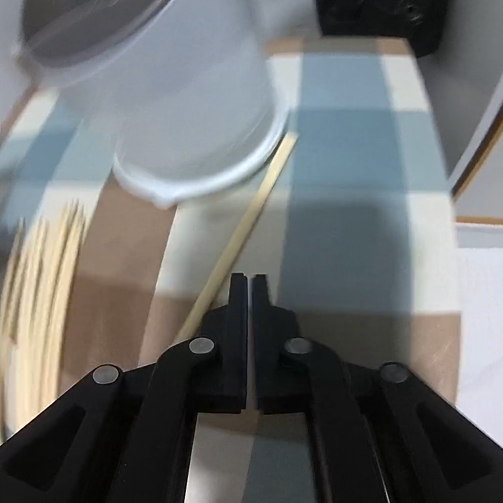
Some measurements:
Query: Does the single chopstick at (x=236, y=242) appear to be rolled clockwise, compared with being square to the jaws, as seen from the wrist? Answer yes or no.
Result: yes
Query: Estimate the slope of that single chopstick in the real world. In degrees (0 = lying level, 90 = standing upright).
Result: 0 degrees
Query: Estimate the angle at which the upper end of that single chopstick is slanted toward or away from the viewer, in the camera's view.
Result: away by 16 degrees
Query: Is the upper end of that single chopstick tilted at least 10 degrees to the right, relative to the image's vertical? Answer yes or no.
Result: yes
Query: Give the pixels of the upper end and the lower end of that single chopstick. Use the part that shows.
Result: (x=294, y=133) and (x=178, y=351)
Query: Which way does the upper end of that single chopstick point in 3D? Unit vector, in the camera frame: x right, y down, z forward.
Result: x=0.44, y=-0.86, z=0.24
